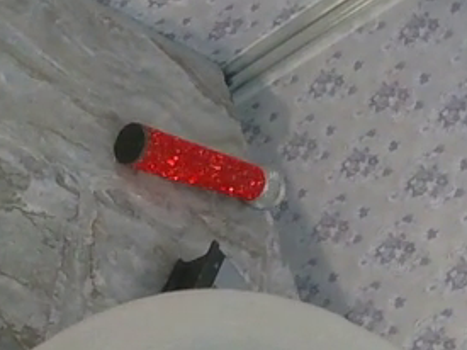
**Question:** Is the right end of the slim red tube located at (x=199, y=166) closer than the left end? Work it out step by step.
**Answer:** Ends: right (x=282, y=193); left (x=116, y=138)
Axis, left to right (right, down, forward): [0.58, 0.19, 0.79]
Result: no

